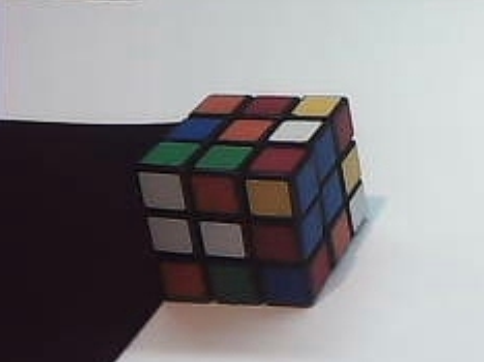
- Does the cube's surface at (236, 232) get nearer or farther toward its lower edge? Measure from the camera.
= farther
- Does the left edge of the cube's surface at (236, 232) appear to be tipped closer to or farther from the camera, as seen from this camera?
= farther
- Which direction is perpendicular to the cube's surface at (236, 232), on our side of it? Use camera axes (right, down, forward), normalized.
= [-0.41, 0.52, -0.75]
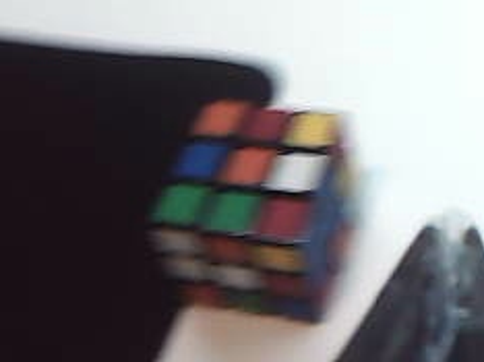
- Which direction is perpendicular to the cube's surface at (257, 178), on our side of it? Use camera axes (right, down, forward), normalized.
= [-0.22, -0.56, -0.80]
